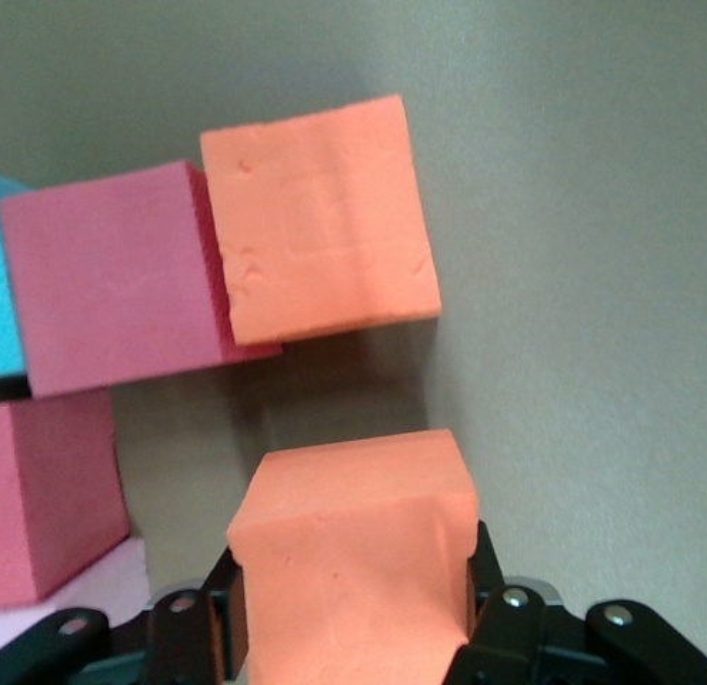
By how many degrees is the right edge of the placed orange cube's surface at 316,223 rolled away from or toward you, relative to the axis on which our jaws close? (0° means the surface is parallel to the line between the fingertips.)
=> Toward by 3 degrees.
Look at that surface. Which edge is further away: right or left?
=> Left.
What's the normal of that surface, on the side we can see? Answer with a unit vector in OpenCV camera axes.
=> x=-0.14, y=0.02, z=-0.99
